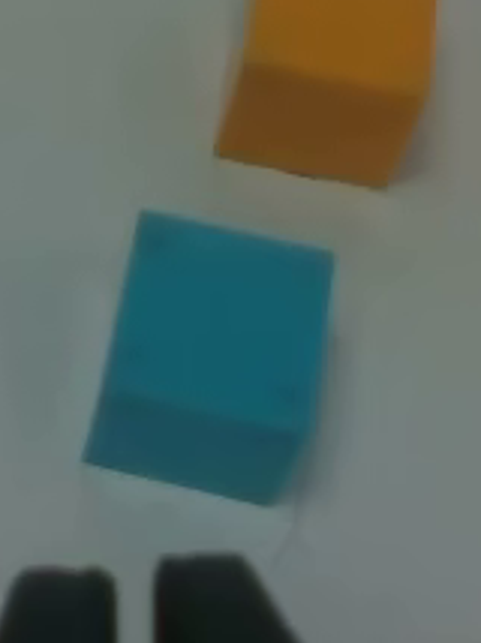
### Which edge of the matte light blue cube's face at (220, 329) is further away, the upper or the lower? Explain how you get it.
Normal (right, down, forward): [0.21, -0.38, -0.90]
Result: Upper

